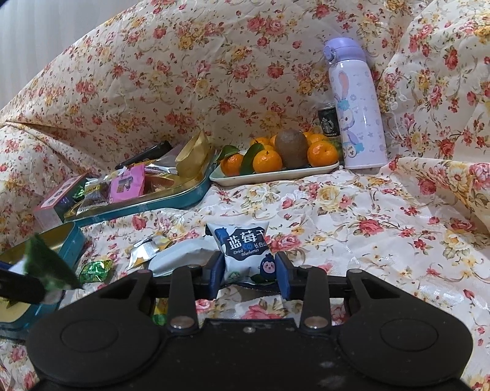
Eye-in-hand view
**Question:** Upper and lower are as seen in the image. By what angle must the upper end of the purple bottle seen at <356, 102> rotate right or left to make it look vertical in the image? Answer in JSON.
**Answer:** {"turn": "right", "degrees": 12}

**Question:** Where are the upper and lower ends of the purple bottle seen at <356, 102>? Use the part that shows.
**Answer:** <339, 36> and <366, 169>

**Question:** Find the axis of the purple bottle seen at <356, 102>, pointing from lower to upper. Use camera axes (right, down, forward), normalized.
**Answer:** [-0.14, -0.98, -0.12]

